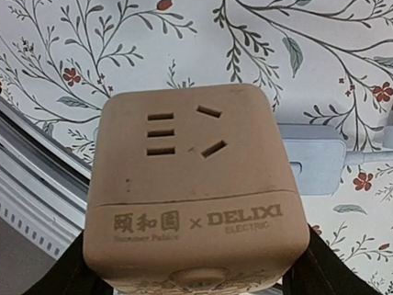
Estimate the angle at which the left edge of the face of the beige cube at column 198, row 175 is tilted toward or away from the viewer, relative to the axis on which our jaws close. Away from the viewer by 2 degrees.
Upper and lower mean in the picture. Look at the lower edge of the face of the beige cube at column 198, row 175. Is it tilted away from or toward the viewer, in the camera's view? Toward the viewer.
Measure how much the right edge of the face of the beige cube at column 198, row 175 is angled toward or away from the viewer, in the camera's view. Toward the viewer by 2 degrees.
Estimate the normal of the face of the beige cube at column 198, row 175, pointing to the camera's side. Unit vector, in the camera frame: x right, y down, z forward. (-0.04, -0.59, -0.81)
